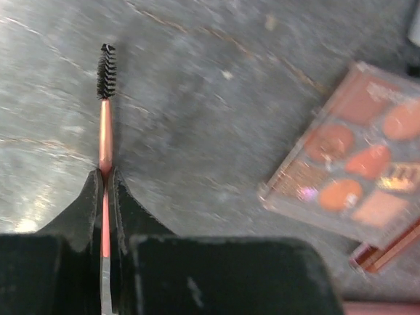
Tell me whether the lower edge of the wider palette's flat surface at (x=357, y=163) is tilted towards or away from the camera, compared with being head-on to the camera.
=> Away
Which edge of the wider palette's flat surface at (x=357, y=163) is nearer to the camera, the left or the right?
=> Left
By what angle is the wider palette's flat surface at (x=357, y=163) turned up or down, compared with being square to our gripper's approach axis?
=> 20° up
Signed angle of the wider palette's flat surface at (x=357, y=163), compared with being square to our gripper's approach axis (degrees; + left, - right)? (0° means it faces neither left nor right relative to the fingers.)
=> 7
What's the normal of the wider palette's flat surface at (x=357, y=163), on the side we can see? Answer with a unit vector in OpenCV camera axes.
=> (0.14, 0.54, -0.83)
